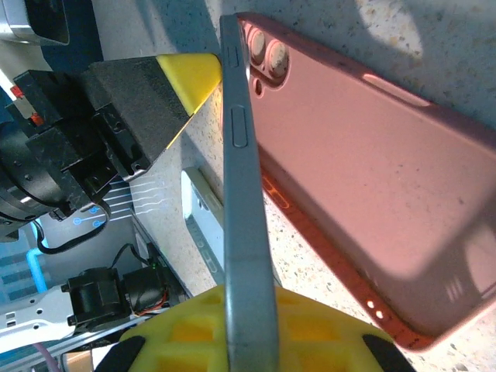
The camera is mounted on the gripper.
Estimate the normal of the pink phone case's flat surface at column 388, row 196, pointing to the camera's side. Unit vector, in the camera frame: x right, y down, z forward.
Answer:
[-0.86, 0.26, -0.44]
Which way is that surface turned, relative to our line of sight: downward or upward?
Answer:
down
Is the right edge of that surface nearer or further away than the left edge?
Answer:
nearer
